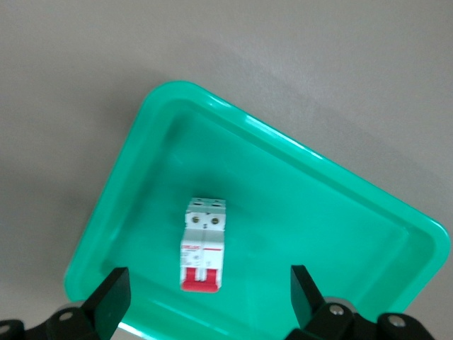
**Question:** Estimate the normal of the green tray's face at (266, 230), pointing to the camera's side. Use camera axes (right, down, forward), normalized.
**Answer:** (-0.01, 0.26, -0.97)

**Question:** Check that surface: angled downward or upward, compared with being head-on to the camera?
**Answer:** downward

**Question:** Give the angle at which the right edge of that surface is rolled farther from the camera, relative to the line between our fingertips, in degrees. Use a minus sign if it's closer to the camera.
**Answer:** -1

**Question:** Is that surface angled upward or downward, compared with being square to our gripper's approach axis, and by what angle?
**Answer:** 8° downward

